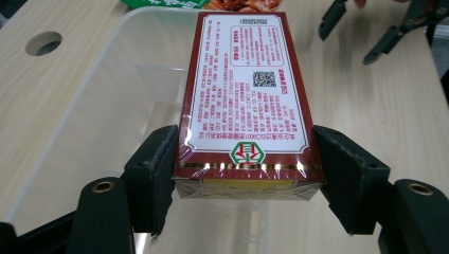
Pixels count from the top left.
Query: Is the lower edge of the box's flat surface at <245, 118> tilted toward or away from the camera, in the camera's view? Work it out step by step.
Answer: Normal (right, down, forward): x=-0.01, y=-0.54, z=-0.84
Result: toward the camera
